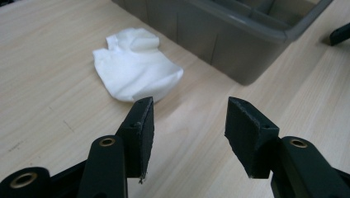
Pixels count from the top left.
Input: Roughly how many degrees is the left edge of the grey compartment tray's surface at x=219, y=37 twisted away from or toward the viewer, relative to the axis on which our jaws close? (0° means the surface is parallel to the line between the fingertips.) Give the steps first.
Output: Normal (right, down, forward): (-0.68, 0.65, -0.34)
Line between the fingertips: (1.00, 0.00, 0.00)
Result: Away from the viewer by 43 degrees
